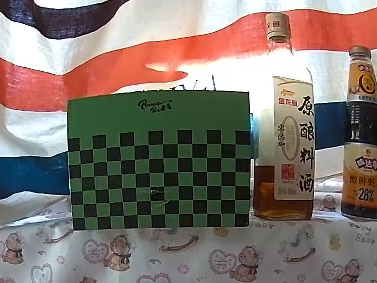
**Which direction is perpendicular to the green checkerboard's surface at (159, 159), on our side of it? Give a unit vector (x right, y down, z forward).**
[0.02, -0.06, -1.00]

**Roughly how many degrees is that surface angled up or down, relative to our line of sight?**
0°

